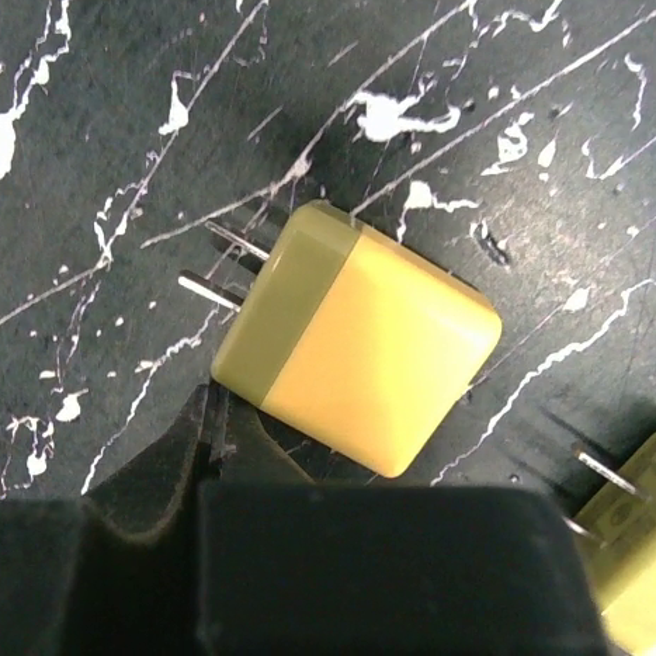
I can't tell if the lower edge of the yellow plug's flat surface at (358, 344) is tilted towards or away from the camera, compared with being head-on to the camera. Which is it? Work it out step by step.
Normal (right, down, forward): [-0.09, 0.26, -0.96]
Result: away
